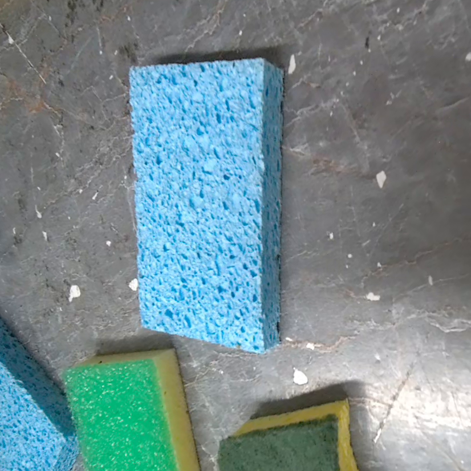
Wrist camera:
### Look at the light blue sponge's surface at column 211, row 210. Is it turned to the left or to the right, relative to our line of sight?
to the left

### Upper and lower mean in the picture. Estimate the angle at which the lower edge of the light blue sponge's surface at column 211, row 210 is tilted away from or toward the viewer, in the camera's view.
away from the viewer by 1 degree

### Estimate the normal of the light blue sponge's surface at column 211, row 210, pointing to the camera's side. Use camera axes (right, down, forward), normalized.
[-0.62, 0.06, -0.78]

